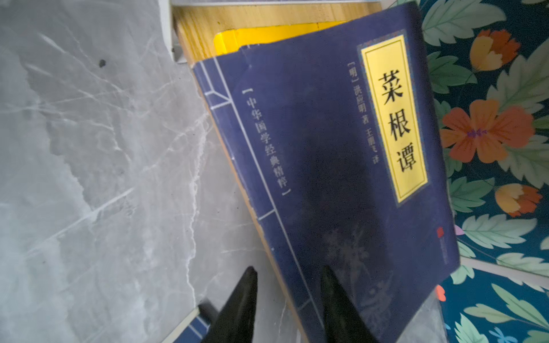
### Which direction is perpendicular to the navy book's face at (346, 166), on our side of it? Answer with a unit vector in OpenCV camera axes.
[0.37, 0.05, -0.93]

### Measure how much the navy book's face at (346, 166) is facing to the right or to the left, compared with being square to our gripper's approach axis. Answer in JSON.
{"direction": "right", "degrees": 27}

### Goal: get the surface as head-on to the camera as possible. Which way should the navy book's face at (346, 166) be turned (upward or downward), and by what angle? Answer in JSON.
{"turn": "up", "degrees": 2}

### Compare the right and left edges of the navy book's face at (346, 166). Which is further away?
Right

